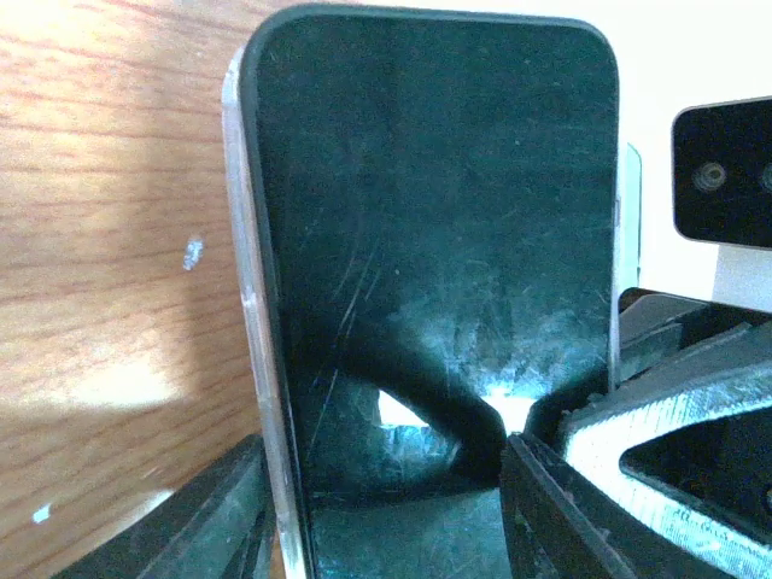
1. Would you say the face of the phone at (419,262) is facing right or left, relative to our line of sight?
Right
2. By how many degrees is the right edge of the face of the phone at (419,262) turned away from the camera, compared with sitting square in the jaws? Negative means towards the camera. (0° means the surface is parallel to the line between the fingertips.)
17
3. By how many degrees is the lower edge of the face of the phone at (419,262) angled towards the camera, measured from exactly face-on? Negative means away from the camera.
-5
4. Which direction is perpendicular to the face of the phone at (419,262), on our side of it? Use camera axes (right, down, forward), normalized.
x=0.28, y=0.14, z=-0.95
